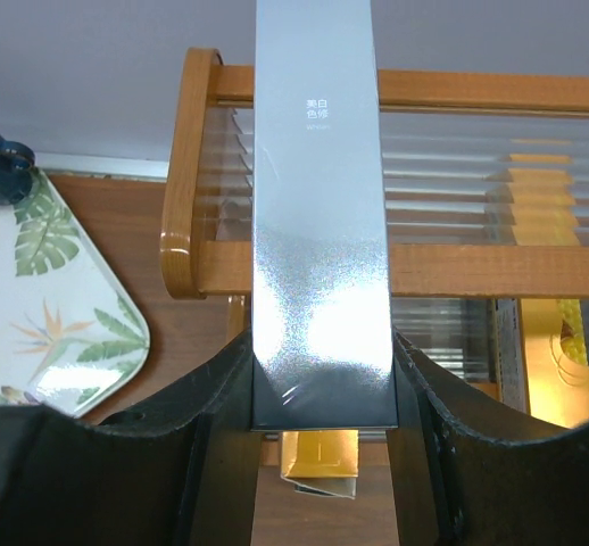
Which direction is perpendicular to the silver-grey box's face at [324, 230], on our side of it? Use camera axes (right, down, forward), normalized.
(-0.09, -0.24, -0.97)

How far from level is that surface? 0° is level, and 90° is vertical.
8 degrees

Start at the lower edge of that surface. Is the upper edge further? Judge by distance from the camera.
Yes

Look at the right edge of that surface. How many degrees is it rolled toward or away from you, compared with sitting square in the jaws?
1 degree toward

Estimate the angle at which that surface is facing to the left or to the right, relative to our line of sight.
2 degrees left

